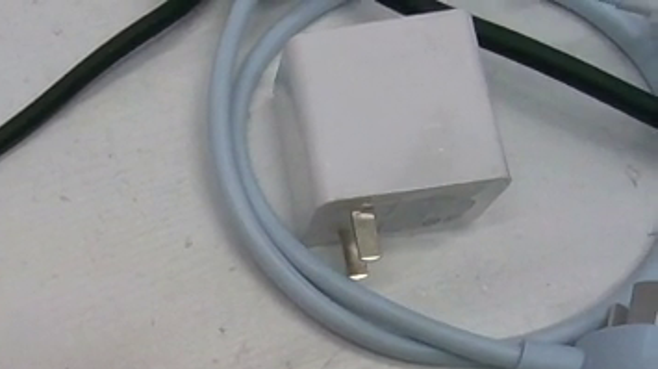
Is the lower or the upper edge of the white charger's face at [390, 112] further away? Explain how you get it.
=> Normal (right, down, forward): (0.20, -0.48, -0.86)
Result: the upper edge
